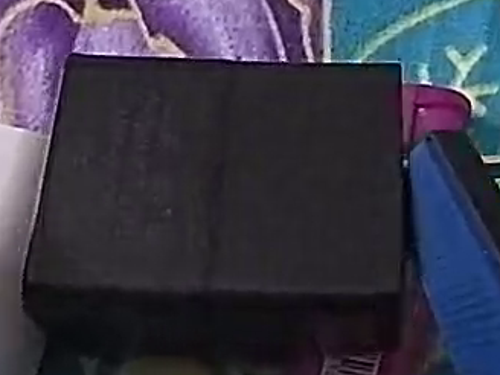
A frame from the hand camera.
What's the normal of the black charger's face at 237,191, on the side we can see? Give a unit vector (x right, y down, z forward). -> [-0.03, -0.40, -0.92]
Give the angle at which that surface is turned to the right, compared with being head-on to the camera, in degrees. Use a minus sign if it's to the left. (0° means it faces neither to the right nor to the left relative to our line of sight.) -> -3
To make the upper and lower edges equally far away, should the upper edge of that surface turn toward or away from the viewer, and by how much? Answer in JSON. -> {"turn": "toward", "degrees": 23}
